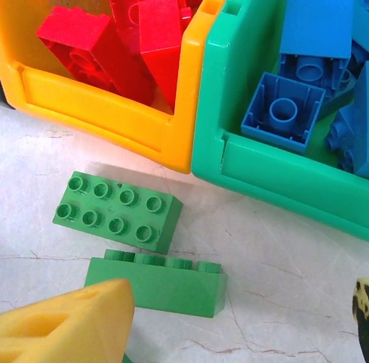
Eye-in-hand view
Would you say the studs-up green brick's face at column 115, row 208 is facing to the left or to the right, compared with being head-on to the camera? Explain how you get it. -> Normal (right, down, forward): (-0.26, -0.34, -0.91)
Result: Left.
